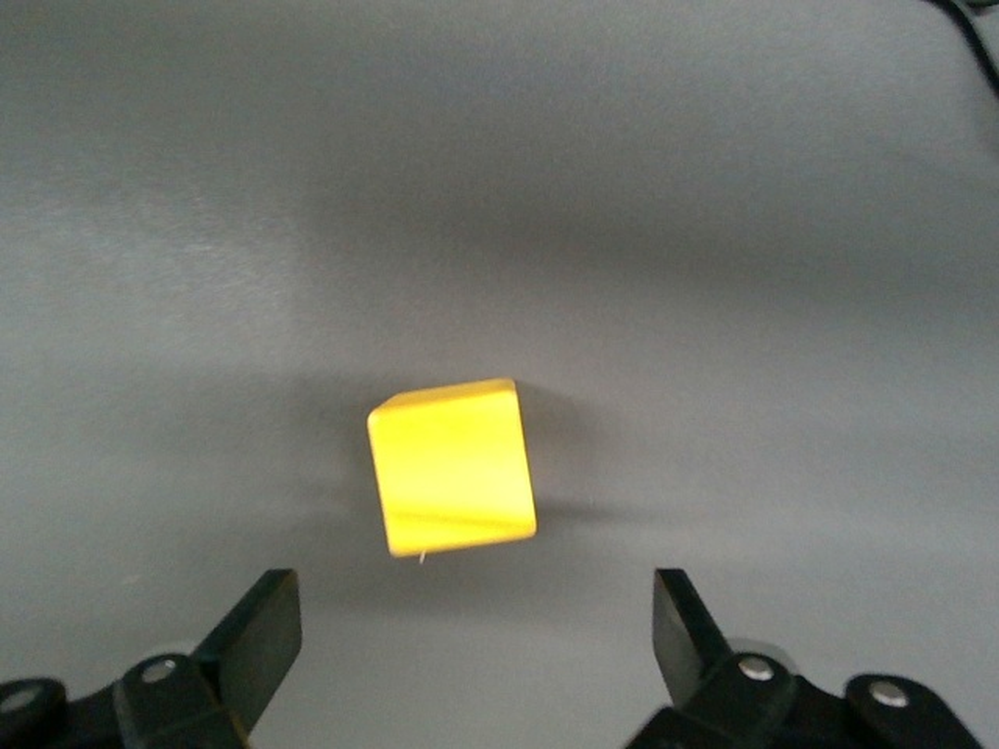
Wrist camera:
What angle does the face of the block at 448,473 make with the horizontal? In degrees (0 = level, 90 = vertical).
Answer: 3°.
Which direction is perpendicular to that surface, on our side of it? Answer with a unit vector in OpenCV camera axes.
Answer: (0.06, 0.06, -1.00)
